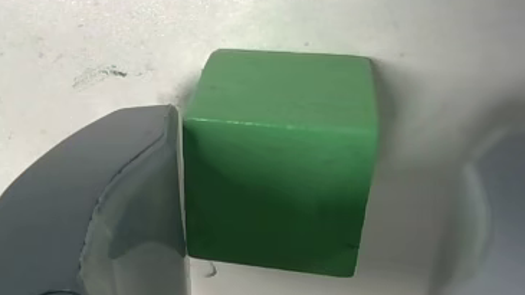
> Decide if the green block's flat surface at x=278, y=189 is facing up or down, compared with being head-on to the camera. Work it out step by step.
Normal (right, down, forward): (-0.12, 0.44, -0.89)
Result: down
